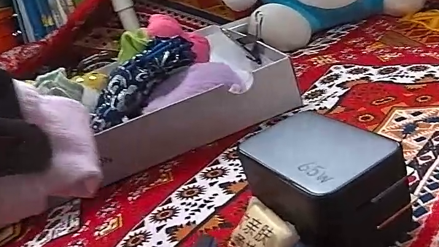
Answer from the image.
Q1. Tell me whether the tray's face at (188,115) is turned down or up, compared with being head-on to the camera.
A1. Down.

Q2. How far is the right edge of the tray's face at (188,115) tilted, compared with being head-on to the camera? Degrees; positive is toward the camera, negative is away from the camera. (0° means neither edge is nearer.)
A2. -12

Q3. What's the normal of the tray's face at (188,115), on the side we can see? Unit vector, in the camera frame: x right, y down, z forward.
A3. x=0.26, y=0.34, z=-0.90

